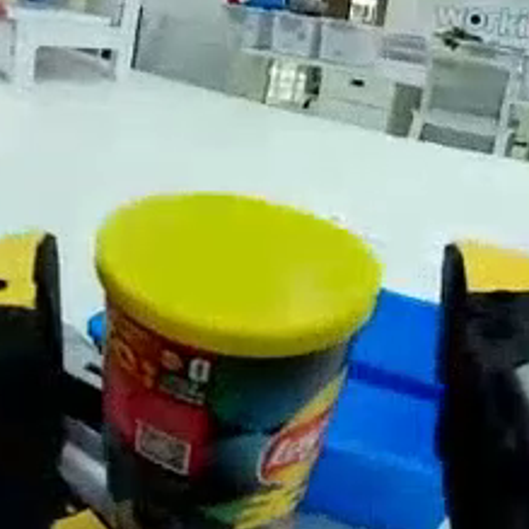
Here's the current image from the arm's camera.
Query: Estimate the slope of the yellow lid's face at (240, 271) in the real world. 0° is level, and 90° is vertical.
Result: 9°
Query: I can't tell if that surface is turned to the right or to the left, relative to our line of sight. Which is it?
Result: right
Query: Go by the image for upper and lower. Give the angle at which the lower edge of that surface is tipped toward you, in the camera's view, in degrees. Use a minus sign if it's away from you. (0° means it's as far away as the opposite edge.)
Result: 51
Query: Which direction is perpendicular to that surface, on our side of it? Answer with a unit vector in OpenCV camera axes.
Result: x=0.17, y=-0.77, z=-0.61
